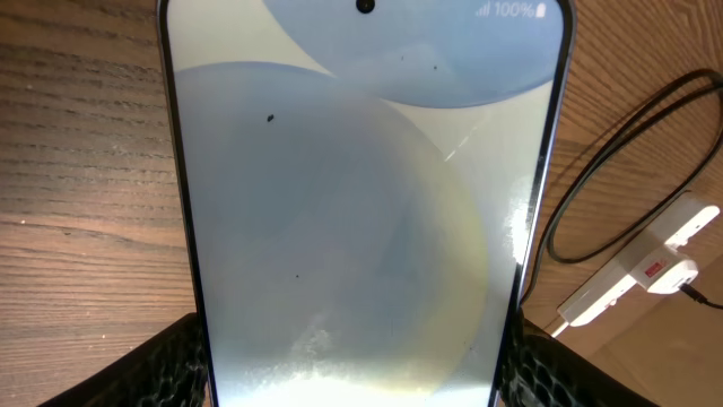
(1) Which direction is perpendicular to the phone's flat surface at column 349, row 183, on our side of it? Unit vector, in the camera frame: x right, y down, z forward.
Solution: [0.05, 0.35, -0.94]
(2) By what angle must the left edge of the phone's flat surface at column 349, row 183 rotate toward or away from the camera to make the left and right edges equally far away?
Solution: Turn it 1 degree away from the camera.
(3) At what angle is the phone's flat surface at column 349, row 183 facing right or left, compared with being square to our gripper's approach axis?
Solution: 3 degrees right.
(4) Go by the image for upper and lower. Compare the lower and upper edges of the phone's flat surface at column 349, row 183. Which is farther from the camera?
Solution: Lower.
